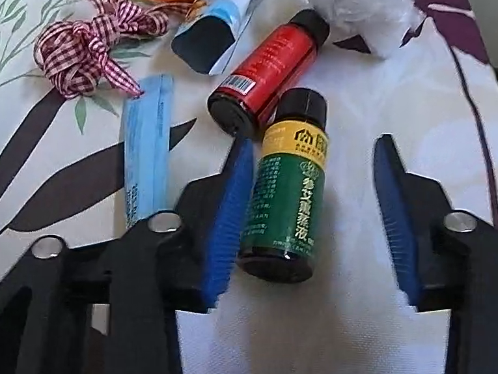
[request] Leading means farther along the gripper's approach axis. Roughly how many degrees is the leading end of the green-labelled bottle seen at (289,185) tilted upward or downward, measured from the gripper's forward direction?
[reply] up by 24 degrees
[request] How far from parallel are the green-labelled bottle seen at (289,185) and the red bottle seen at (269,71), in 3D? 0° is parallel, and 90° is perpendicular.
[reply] 21 degrees
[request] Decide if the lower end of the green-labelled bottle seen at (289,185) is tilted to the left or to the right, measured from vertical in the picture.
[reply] left
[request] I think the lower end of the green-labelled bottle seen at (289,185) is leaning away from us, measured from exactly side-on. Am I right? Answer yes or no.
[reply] no
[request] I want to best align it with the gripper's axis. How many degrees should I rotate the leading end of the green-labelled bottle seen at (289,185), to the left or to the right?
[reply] turn it left by 6 degrees
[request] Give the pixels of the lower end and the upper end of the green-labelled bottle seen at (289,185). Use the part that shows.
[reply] (273,282) and (305,88)
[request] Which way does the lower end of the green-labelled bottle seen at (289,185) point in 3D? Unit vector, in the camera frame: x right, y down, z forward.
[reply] x=-0.20, y=0.84, z=-0.50
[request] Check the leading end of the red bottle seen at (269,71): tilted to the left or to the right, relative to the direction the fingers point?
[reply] right
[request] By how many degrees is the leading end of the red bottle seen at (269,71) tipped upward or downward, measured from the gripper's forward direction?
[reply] up by 24 degrees
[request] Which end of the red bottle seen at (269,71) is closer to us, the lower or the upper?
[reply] lower
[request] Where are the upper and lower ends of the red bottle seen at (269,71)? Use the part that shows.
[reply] (318,14) and (221,128)
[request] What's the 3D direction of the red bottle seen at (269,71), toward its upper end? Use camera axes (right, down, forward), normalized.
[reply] x=0.53, y=-0.76, z=0.38
